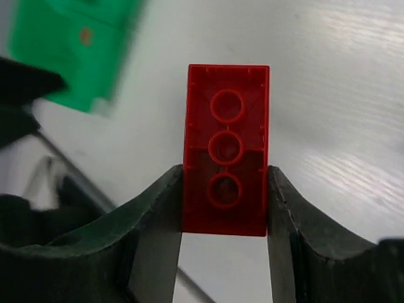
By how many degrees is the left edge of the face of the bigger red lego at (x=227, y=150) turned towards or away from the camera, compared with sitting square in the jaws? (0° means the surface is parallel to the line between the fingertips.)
Away by 3°.
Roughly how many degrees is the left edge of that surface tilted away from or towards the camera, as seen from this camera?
Away by 6°.
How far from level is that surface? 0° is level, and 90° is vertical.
36°.
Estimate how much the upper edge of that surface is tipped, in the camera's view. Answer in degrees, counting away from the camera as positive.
6
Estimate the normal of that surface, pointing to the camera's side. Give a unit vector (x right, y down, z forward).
x=-0.17, y=-0.10, z=-0.98
